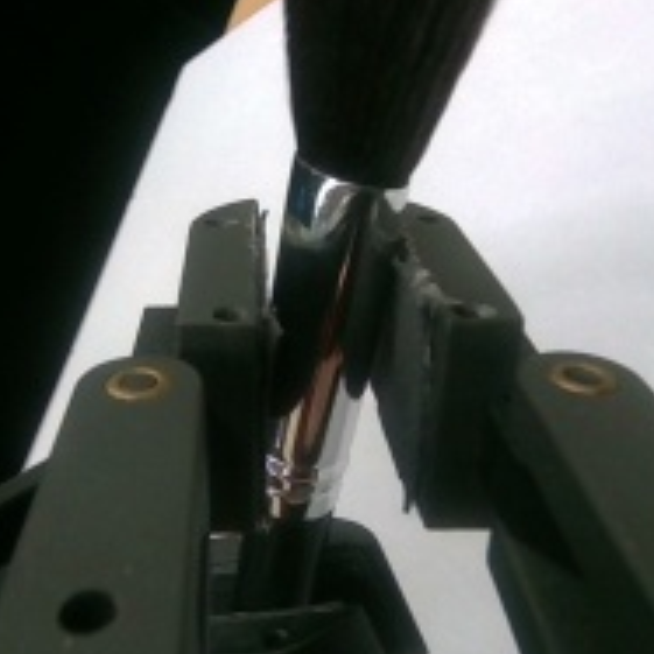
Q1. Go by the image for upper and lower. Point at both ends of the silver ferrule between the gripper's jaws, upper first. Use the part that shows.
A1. (333, 165) and (303, 523)

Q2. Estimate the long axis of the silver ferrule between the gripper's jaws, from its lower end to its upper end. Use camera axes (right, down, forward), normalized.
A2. x=0.08, y=-0.92, z=-0.39

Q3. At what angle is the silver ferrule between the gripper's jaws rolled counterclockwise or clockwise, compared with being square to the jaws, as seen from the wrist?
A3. 2° clockwise.

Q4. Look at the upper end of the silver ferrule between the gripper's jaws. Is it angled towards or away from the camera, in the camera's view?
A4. Towards the camera.

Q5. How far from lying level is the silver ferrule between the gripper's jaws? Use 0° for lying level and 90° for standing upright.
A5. 33°.

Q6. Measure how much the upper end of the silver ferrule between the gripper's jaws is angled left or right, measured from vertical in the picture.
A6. 5° right.

